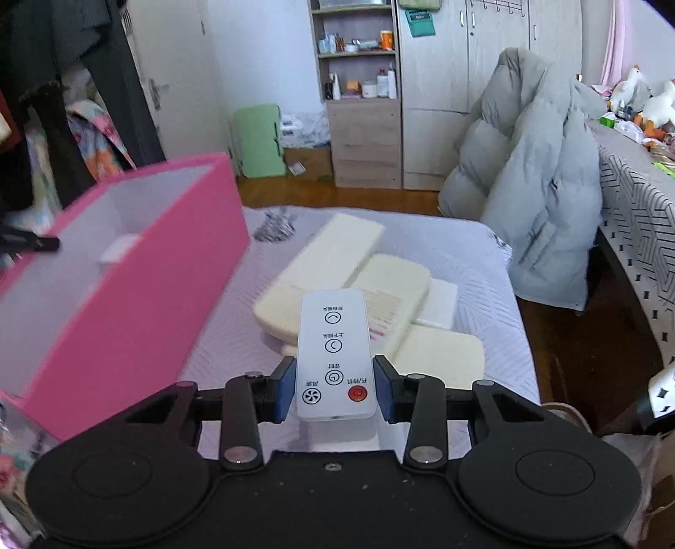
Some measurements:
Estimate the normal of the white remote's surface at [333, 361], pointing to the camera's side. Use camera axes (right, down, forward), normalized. (-0.06, -0.71, -0.70)
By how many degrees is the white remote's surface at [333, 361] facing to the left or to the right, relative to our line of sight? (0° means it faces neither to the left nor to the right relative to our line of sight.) 5 deg to the left.
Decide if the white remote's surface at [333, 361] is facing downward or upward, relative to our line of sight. Upward.
